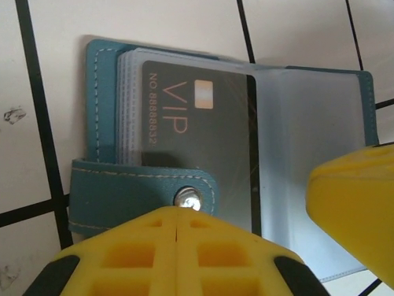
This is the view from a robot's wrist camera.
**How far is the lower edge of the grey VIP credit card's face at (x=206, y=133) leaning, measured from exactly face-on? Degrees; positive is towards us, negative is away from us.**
4

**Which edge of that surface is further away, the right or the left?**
the right edge

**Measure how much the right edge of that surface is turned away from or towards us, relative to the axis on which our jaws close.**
29° away from us

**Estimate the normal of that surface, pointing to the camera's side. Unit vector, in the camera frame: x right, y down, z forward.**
x=0.54, y=-0.02, z=-0.84

